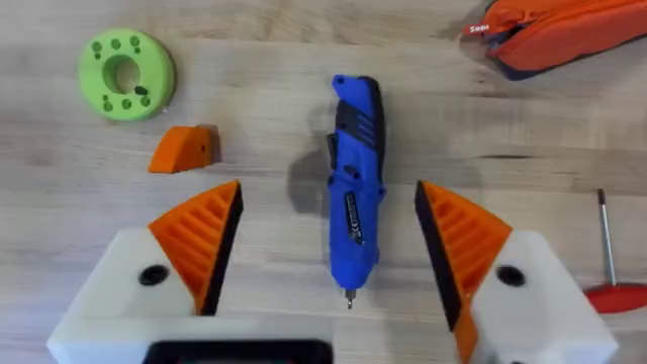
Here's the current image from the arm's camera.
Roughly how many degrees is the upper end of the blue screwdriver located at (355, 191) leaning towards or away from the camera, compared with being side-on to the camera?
towards by 6 degrees
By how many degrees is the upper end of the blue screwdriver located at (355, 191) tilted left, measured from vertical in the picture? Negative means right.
-3
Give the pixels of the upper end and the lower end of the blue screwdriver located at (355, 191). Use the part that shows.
(361, 75) and (349, 308)
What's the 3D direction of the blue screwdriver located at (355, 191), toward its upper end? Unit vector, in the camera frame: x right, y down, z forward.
[0.05, -1.00, -0.07]
